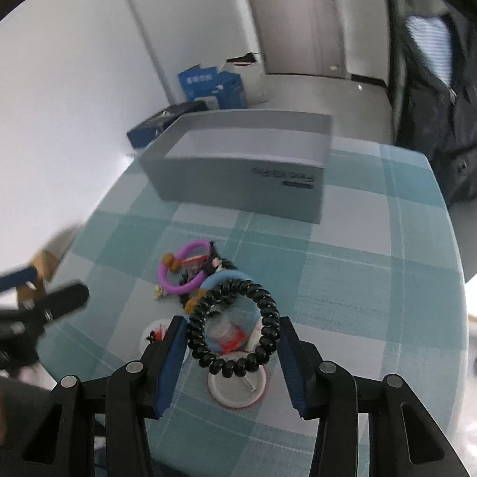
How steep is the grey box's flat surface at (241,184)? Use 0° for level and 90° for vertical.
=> 90 deg
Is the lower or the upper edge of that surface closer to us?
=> the upper edge
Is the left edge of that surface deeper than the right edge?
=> yes
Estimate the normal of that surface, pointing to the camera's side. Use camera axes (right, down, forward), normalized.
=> x=-0.36, y=0.79, z=-0.49
